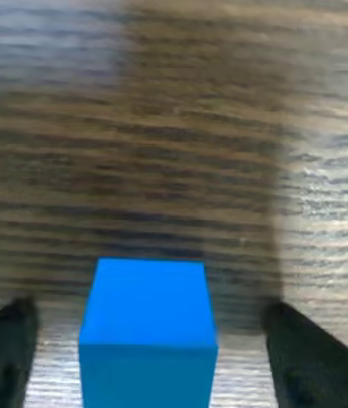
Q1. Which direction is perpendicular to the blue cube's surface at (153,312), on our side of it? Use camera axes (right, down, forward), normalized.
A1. (0.08, -0.89, -0.46)

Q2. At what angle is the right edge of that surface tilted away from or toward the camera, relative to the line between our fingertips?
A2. 2 deg away

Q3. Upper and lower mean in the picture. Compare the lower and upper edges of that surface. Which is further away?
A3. upper

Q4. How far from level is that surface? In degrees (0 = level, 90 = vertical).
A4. 87 deg

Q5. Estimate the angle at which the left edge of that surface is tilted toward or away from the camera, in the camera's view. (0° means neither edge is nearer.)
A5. 5 deg toward

